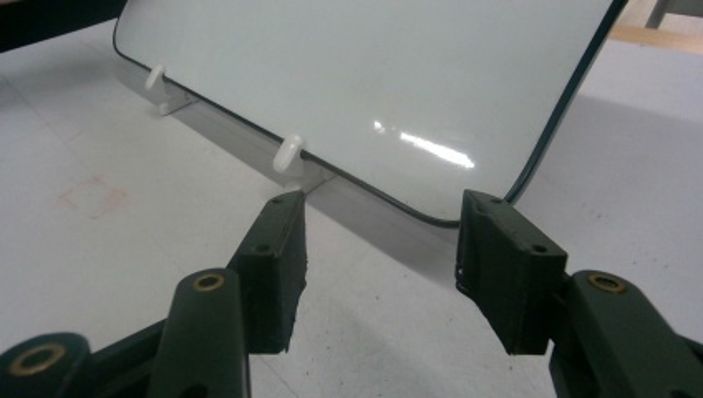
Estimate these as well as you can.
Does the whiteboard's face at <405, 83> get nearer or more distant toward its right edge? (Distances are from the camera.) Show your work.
Normal (right, down, forward): x=-0.50, y=-0.14, z=-0.85
Result: Nearer.
